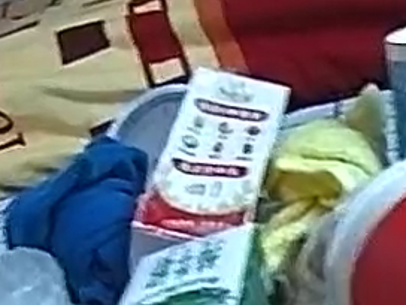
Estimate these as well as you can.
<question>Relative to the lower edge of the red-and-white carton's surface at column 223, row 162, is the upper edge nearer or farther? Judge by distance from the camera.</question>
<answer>farther</answer>
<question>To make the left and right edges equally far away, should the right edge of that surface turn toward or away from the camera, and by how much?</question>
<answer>turn it 2 degrees away from the camera</answer>
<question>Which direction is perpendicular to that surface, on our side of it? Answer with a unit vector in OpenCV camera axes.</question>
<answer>[-0.05, -0.71, -0.71]</answer>
